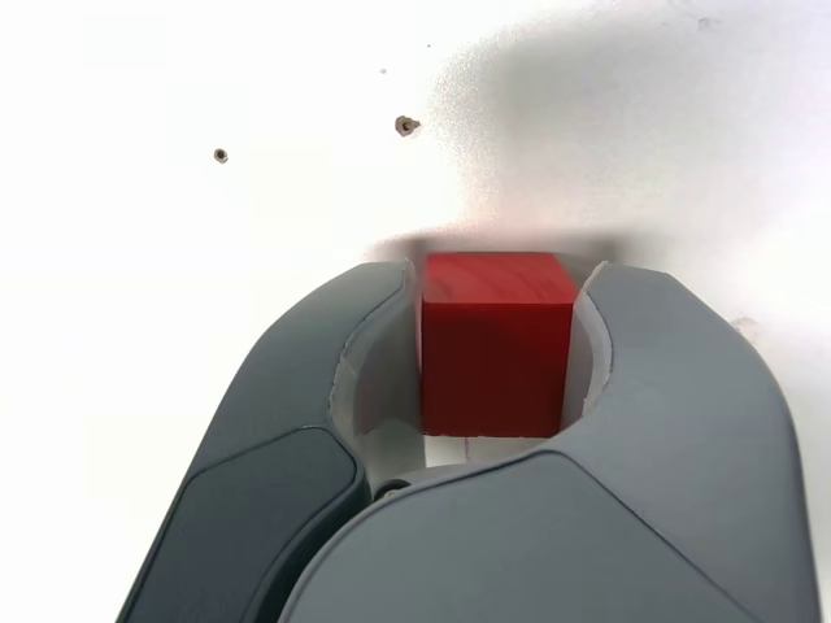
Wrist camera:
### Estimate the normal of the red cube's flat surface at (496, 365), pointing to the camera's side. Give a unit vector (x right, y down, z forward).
x=-0.08, y=0.23, z=-0.97

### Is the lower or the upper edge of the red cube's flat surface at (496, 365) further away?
Lower

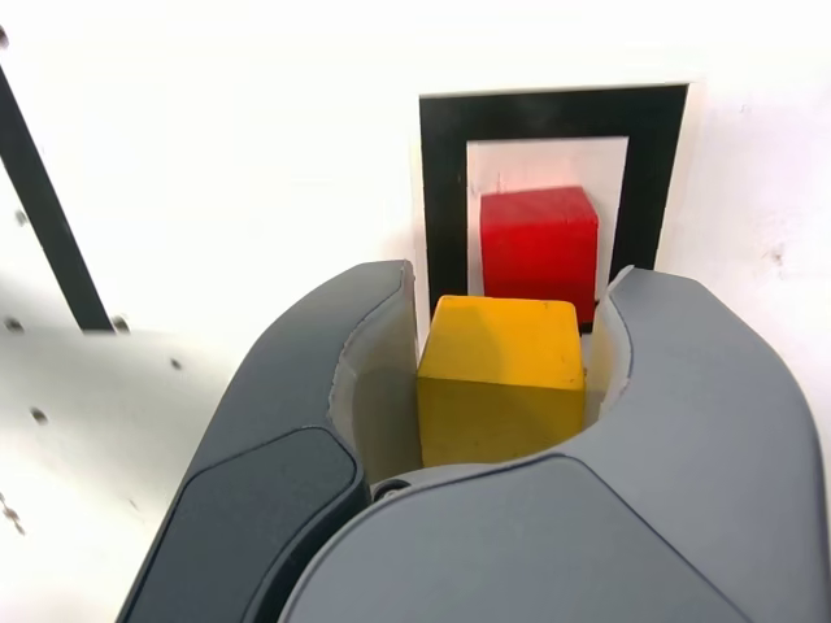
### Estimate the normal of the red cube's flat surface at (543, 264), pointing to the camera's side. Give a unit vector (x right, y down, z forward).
x=-0.13, y=0.43, z=-0.89

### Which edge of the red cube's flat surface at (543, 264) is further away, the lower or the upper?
Lower

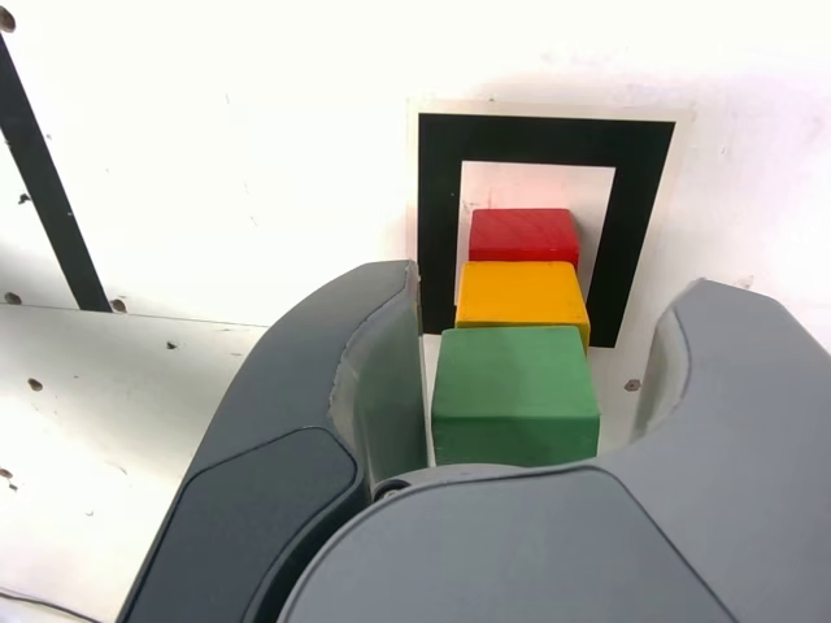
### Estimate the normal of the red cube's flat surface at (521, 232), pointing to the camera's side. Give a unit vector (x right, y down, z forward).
x=-0.07, y=-0.84, z=-0.54

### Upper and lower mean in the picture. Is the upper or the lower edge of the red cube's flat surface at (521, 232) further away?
Upper

